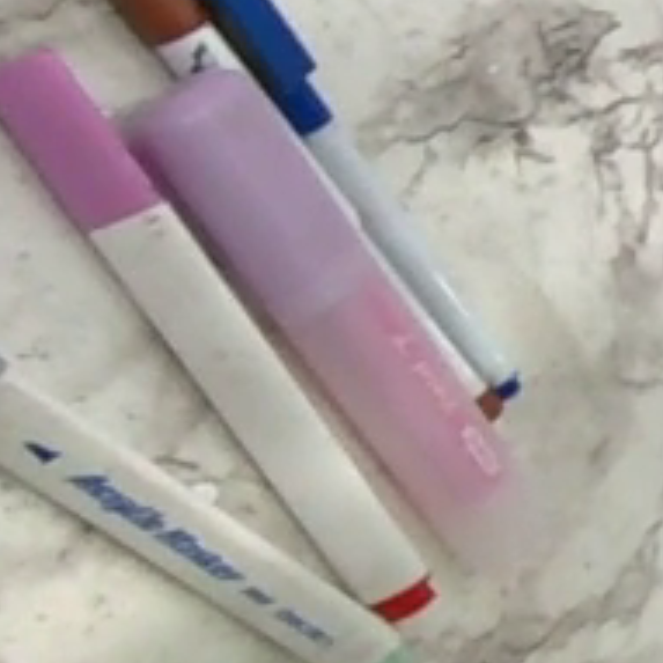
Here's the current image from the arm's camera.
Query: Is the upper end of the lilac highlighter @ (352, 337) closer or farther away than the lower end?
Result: Closer.
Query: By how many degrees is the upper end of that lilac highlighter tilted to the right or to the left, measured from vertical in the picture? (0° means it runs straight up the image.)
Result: 37° left.
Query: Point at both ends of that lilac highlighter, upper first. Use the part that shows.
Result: (165, 86) and (523, 565)
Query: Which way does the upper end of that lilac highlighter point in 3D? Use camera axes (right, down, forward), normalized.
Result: (-0.51, -0.79, -0.34)
